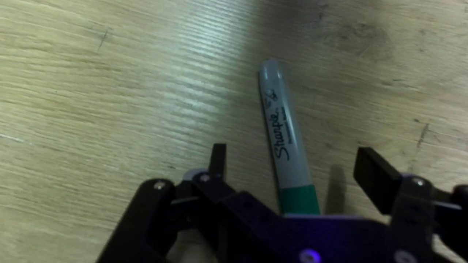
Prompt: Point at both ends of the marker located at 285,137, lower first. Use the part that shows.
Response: 304,216 and 266,60

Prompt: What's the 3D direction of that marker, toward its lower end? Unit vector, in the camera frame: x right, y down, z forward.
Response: (0.18, 0.95, -0.26)

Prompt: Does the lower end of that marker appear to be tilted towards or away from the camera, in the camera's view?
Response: Towards.

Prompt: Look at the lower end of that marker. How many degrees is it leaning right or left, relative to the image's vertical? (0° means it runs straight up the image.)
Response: Right by 14 degrees.

